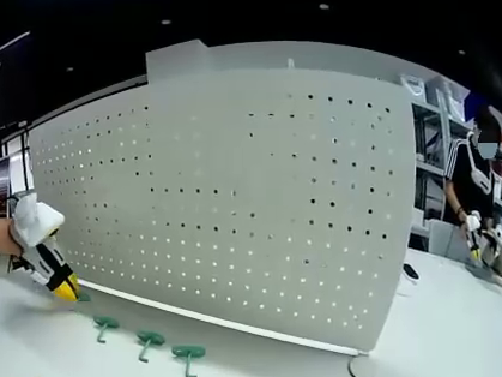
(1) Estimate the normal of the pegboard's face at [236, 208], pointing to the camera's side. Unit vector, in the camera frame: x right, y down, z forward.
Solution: [-0.20, 0.07, -0.98]
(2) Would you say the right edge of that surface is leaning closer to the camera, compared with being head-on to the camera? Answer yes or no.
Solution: Yes.
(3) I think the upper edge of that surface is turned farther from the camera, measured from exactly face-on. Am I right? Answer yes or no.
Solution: No.
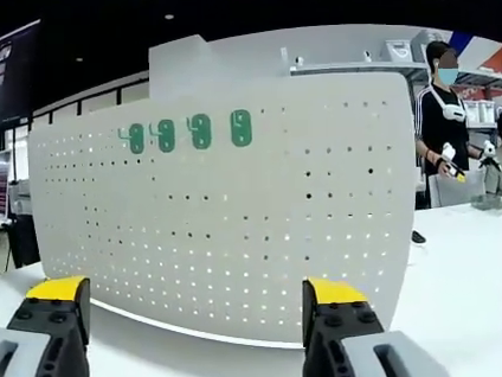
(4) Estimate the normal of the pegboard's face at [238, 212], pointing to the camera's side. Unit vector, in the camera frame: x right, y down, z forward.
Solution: [-0.19, 0.13, -0.97]
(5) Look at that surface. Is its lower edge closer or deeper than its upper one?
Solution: Deeper.
